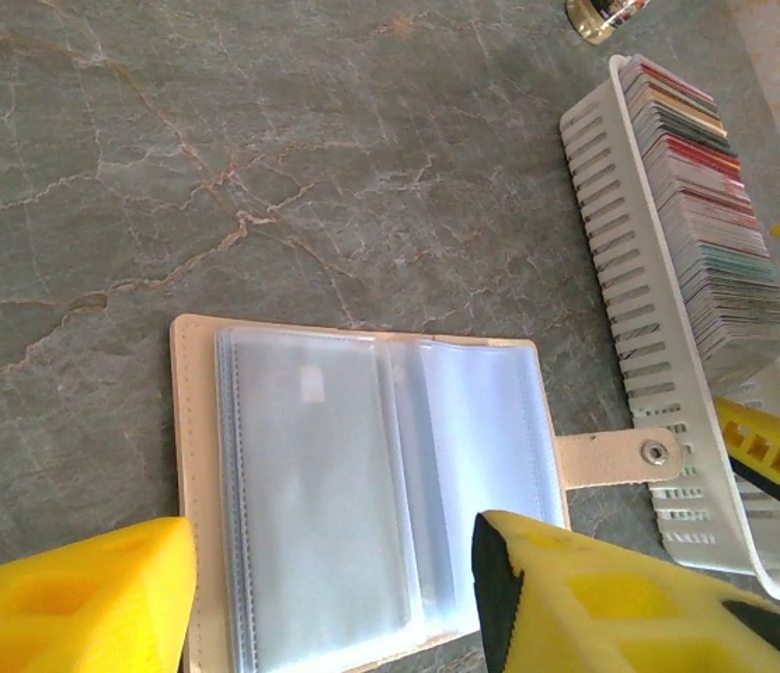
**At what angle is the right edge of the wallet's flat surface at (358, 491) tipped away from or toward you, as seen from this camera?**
away from me by 36°

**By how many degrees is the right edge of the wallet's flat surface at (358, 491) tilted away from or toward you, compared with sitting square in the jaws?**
away from me by 35°

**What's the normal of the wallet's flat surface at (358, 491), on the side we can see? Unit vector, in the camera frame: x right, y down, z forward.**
(0.64, -0.27, -0.73)

